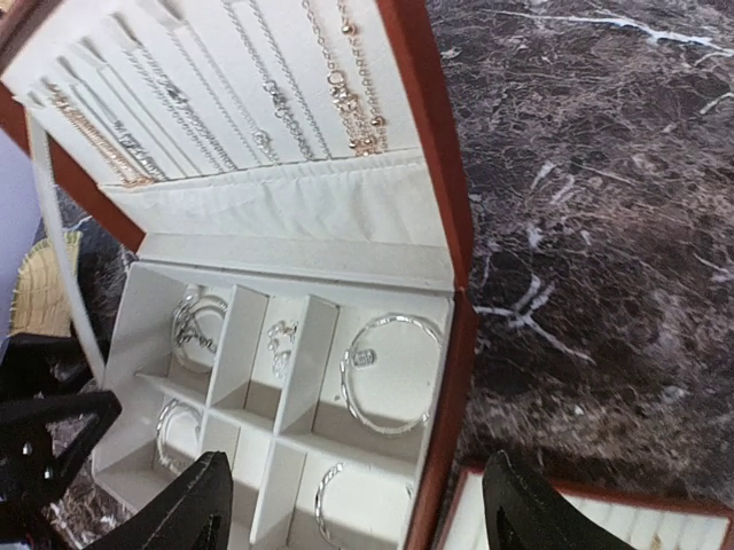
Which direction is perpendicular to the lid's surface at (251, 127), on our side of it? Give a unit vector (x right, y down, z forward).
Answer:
x=-0.27, y=0.84, z=-0.47
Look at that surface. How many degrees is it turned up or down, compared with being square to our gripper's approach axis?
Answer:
36° down
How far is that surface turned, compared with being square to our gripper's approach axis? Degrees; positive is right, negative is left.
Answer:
-20
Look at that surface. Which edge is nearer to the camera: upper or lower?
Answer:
Upper
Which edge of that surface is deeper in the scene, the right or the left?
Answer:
Left
